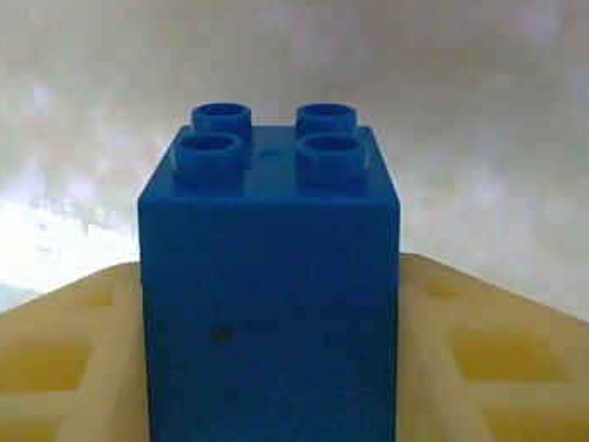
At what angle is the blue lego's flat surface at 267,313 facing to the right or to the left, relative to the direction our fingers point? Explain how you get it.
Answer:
Normal (right, down, forward): x=0.03, y=0.39, z=-0.92
Fingers: x=-0.05, y=-0.65, z=0.76
Result: To the left by 1 degree
